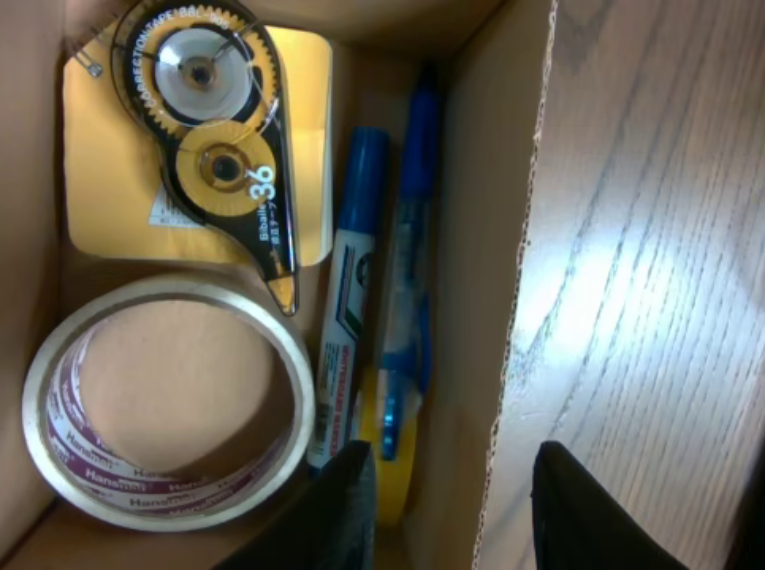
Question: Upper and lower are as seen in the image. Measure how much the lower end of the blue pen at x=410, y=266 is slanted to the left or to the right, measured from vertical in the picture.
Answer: To the left by 4 degrees.

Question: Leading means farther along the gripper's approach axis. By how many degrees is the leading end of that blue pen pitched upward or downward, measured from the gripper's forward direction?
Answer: Upward by 64 degrees.

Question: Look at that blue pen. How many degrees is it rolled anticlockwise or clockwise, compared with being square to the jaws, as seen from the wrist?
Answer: Clockwise by 4 degrees.

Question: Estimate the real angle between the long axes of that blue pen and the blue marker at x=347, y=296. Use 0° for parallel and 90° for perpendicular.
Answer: 6 degrees.

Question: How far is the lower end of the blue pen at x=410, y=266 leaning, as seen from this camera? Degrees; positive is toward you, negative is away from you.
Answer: 2

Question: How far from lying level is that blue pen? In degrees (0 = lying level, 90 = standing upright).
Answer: 9 degrees.

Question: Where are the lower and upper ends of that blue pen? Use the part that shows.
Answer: x=395, y=460 and x=425, y=68

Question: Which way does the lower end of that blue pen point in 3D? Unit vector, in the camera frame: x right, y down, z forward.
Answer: [-0.07, 1.00, 0.01]

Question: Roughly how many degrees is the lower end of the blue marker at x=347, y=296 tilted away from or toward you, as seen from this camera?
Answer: Away from me by 8 degrees.

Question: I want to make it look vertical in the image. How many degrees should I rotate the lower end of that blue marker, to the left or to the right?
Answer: Turn it to the right by 8 degrees.

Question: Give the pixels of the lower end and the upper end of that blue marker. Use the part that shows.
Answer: x=323, y=470 and x=371, y=128

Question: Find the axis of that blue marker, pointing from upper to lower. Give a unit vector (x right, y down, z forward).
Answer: [-0.14, 0.99, 0.09]

